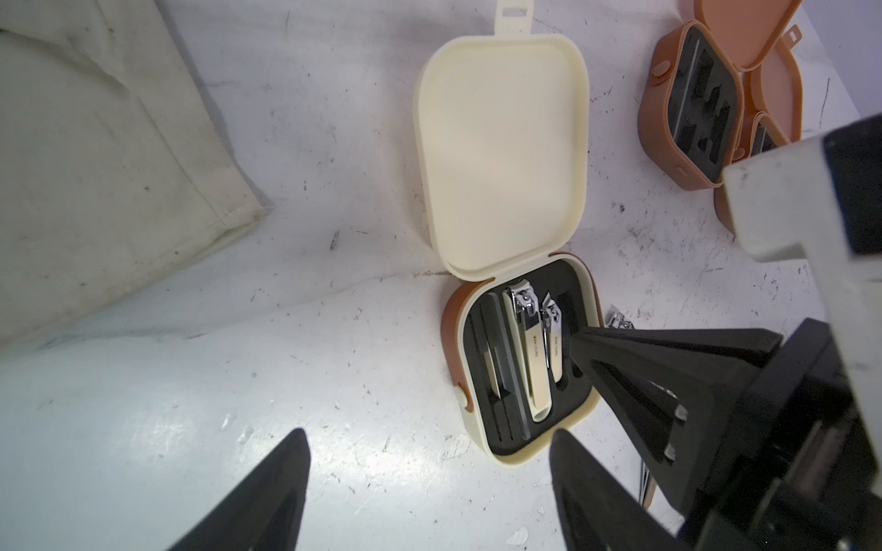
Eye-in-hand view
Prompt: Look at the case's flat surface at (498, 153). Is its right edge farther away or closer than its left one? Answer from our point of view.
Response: Farther away

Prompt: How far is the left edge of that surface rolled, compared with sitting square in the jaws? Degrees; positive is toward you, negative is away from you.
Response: 26

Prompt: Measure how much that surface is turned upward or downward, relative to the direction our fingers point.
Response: 13° up

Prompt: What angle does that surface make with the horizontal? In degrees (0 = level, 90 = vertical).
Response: 11°

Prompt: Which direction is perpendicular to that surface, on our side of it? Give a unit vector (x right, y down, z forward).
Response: [0.46, 0.22, -0.86]

